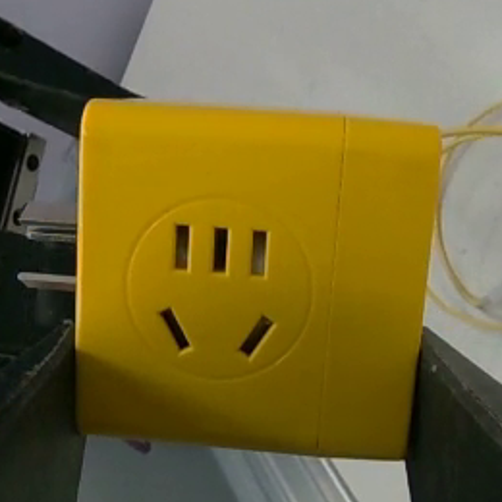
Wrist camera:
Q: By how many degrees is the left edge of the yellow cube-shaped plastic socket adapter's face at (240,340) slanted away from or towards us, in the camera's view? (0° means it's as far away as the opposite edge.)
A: 3° away
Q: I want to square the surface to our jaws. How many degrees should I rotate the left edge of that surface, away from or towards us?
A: Turn it 2° towards us
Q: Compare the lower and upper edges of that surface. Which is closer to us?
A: Upper
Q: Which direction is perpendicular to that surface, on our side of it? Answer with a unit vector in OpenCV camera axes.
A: (-0.04, 0.17, -0.99)
